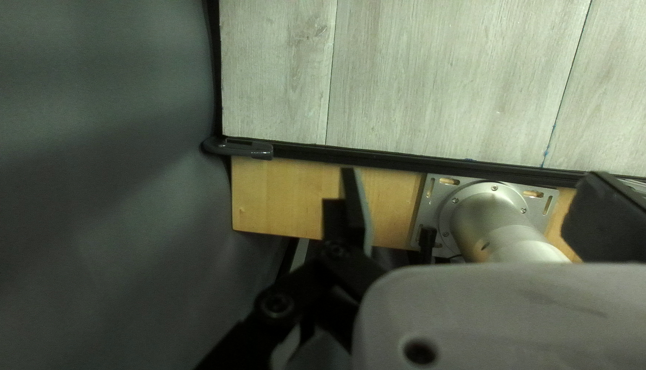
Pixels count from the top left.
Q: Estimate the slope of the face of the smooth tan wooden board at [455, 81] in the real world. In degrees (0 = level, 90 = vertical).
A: 0 degrees.
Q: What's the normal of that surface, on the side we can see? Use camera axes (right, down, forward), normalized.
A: [-0.09, 0.34, -0.94]
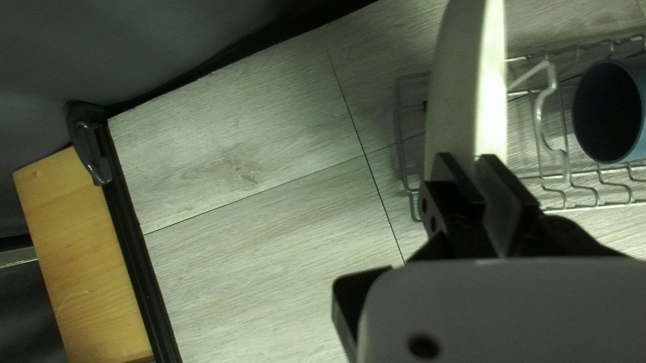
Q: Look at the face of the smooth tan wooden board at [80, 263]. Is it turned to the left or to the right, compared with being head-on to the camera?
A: Left.
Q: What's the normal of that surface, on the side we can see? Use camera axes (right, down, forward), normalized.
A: [-0.16, 0.00, -0.99]
